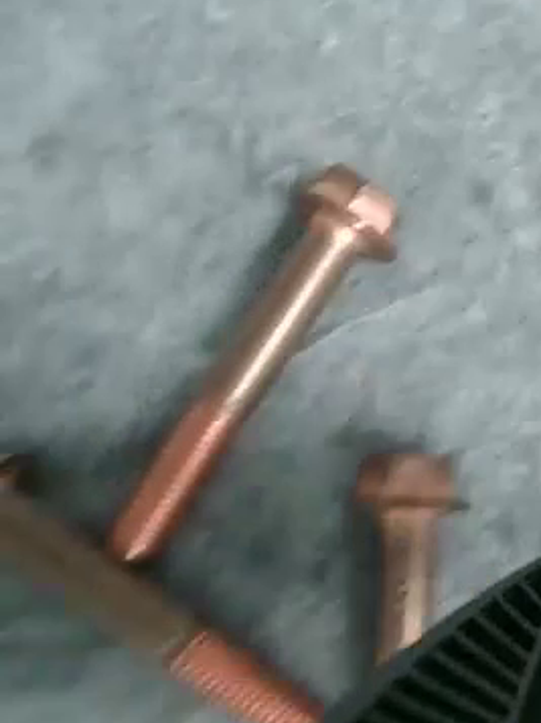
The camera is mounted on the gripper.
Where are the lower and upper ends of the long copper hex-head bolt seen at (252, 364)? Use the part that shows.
(120, 558) and (373, 184)
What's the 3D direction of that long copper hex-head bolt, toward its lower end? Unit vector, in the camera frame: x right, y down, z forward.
[-0.53, 0.85, -0.01]
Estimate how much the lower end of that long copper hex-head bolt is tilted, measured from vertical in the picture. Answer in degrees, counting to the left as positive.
34
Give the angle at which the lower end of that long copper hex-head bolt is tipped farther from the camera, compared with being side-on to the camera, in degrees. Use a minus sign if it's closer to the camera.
0
